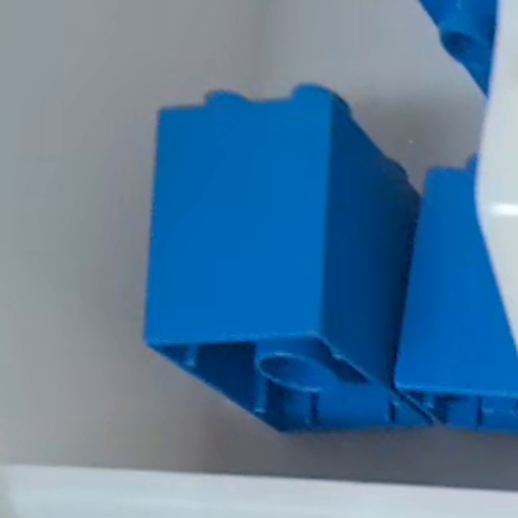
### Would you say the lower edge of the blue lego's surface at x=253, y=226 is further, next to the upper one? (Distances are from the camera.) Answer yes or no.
No.

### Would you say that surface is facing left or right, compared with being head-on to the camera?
Left.

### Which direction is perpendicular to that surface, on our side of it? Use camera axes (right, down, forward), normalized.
x=-0.58, y=-0.44, z=-0.68

